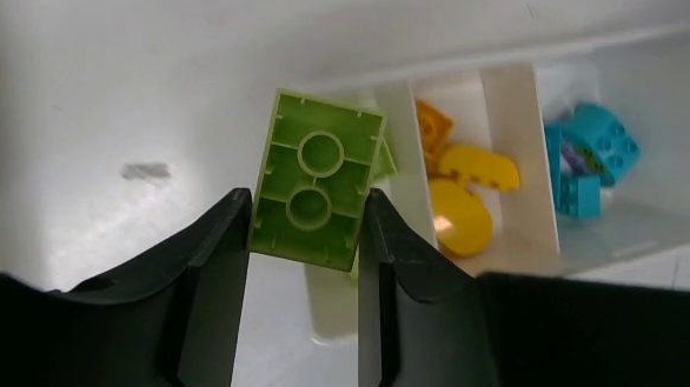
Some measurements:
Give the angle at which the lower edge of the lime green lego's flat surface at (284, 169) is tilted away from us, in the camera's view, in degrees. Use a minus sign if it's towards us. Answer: 1
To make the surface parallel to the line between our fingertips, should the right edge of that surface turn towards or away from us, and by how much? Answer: turn it 1° away from us
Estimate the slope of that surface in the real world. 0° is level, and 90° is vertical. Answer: 13°
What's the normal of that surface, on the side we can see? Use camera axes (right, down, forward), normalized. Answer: x=0.04, y=0.07, z=-1.00
